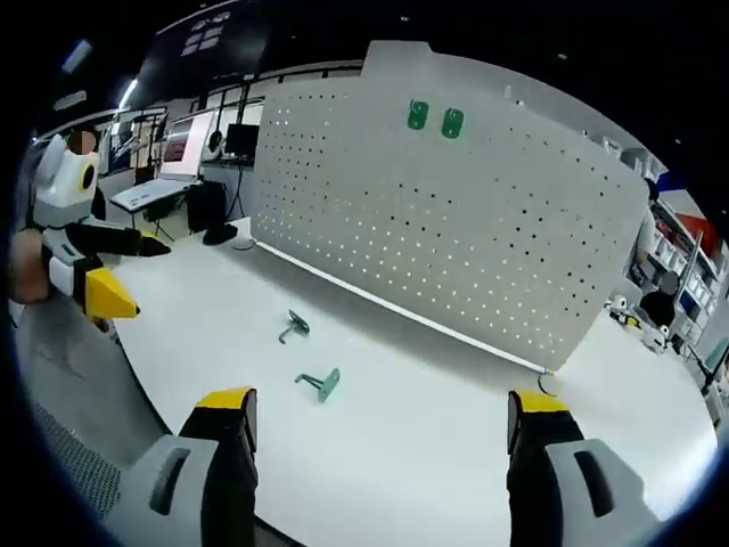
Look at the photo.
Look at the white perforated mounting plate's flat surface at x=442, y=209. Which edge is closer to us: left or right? the right edge
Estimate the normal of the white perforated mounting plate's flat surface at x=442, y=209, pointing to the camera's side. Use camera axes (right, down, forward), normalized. x=-0.47, y=0.35, z=-0.81
